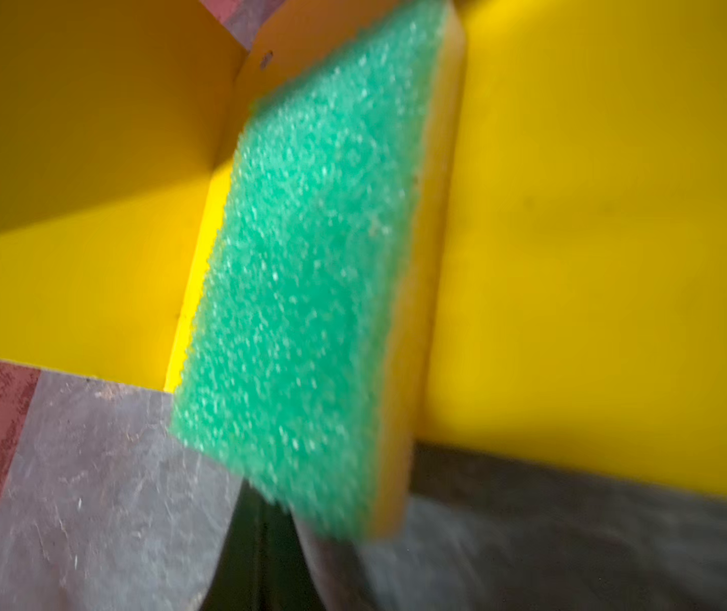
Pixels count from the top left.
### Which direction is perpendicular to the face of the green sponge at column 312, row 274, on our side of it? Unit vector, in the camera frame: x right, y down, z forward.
(-0.46, -0.28, -0.84)

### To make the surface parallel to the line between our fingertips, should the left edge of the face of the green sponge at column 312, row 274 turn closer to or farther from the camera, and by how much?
turn it 44 degrees closer to the camera

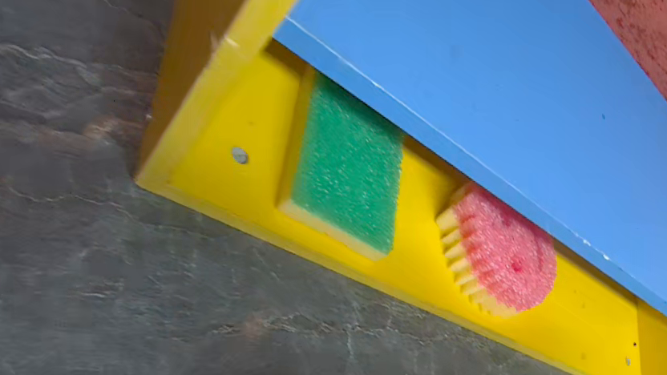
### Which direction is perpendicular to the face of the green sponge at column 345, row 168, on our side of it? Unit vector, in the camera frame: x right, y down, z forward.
(0.52, -0.43, -0.74)

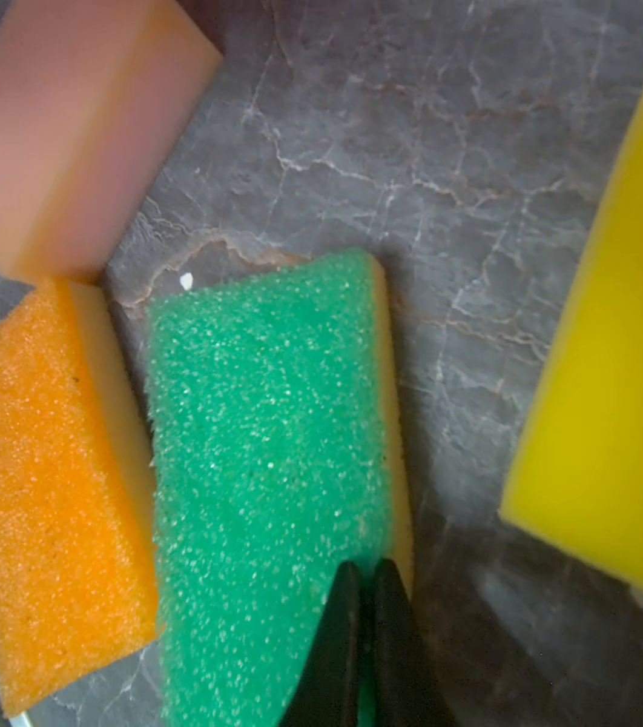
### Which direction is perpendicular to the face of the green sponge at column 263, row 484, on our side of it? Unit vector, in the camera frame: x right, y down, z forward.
(-0.39, -0.13, -0.91)

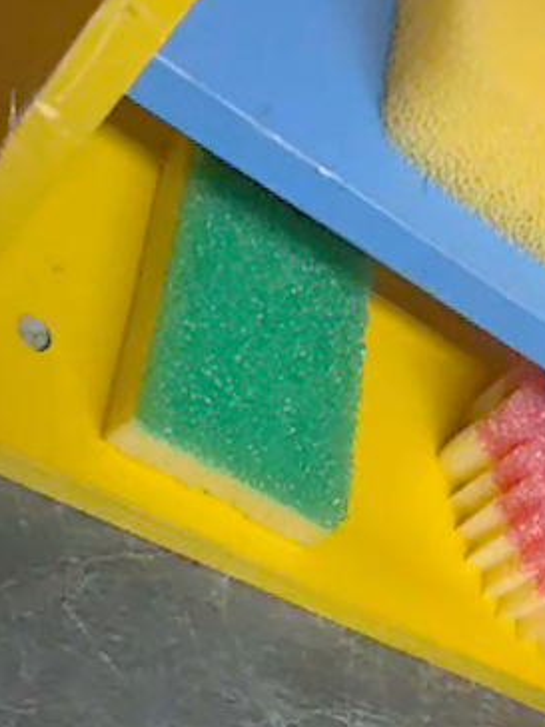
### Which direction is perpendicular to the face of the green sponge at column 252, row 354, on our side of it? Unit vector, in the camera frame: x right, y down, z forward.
(0.53, -0.46, -0.71)

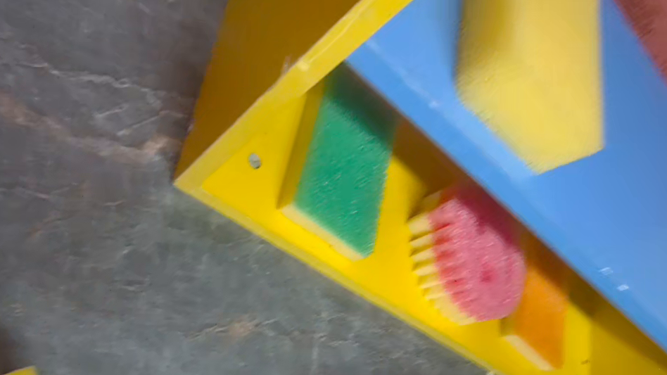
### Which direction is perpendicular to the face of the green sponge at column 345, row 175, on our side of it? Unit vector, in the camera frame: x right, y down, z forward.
(0.66, -0.33, -0.67)

